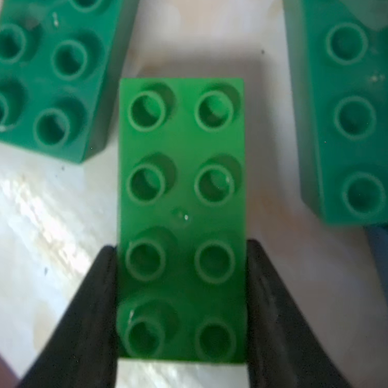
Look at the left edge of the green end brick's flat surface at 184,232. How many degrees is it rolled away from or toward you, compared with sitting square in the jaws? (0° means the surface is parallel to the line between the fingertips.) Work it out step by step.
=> Normal (right, down, forward): (-0.01, 0.18, -0.98)
Line between the fingertips: (1.00, 0.00, 0.03)
Result: Away by 2 deg
